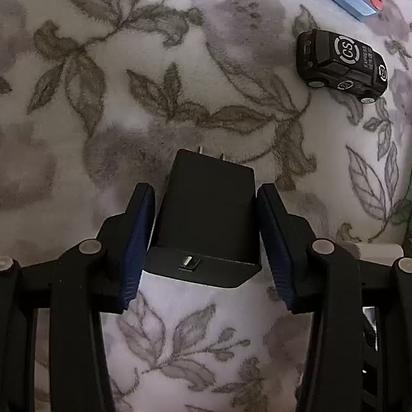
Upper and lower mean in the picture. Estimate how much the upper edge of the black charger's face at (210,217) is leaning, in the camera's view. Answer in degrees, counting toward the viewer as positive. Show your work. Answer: Normal (right, down, forward): [0.22, -0.40, -0.89]
Result: -22
